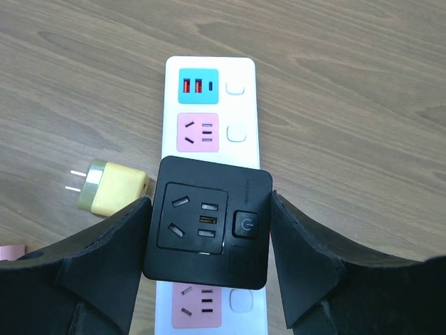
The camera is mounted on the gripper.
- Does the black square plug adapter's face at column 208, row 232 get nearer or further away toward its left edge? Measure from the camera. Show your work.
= Normal (right, down, forward): [0.19, -0.23, -0.95]
Result: Nearer
